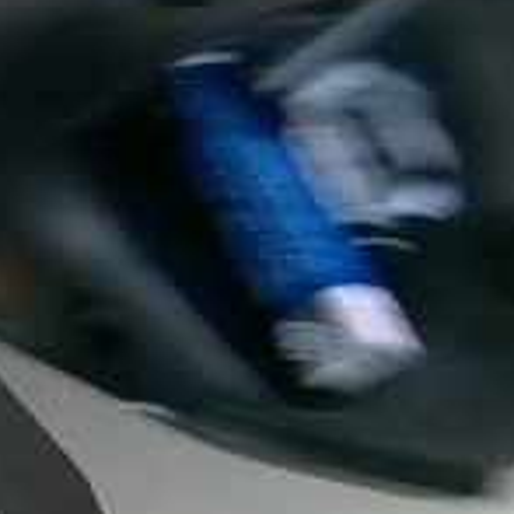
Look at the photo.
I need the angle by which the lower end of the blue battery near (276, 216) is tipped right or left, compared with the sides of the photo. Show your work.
Ends: lower (377, 383); upper (183, 61)
Result: 31° right.

